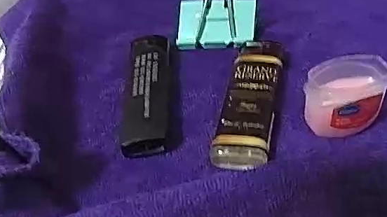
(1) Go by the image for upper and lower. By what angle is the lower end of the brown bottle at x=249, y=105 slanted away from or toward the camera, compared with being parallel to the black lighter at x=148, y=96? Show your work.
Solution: Ends: lower x=237, y=171; upper x=263, y=40
Axis, upper to lower (right, down, forward): [-0.19, 0.68, -0.71]
Other ends: lower x=145, y=157; upper x=154, y=35
Other axis, upper to lower: [0.04, 0.67, -0.75]
Result: 0°
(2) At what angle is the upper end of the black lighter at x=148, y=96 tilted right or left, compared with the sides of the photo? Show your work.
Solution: Ends: upper x=154, y=35; lower x=145, y=157
Result: 4° right
